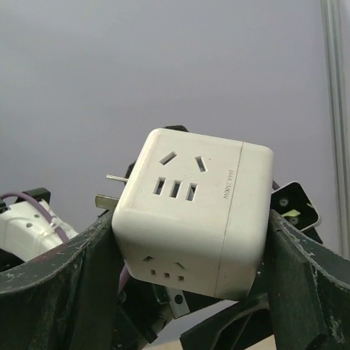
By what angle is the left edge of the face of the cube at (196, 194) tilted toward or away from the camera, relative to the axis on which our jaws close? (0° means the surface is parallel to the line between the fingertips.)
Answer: 0 degrees
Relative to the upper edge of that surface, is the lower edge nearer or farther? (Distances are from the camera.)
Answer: nearer
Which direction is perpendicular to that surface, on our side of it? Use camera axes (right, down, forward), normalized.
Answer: [-0.06, -0.63, -0.77]
